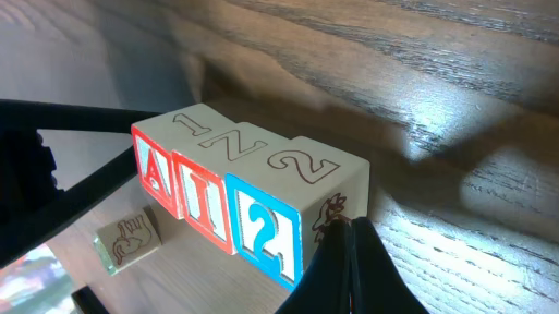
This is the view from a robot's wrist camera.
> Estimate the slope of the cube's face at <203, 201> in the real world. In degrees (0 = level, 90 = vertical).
1 degree
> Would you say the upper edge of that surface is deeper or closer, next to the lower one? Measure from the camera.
closer
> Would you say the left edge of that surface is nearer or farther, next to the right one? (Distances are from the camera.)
farther
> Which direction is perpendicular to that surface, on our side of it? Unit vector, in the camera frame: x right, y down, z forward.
x=-0.72, y=0.35, z=-0.59
